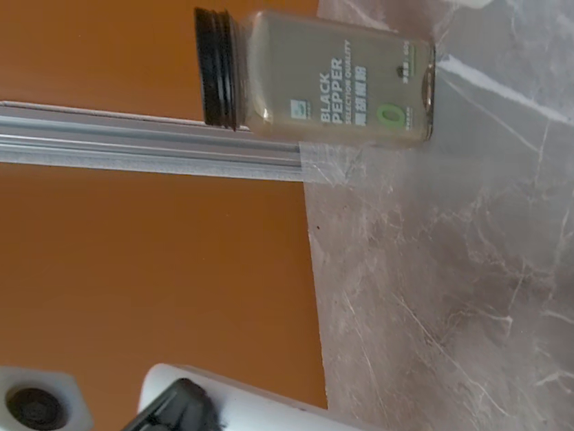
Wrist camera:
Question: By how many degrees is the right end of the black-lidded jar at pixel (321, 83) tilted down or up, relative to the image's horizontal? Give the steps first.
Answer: Ends: right (434, 92); left (198, 74)
Result: 4° down

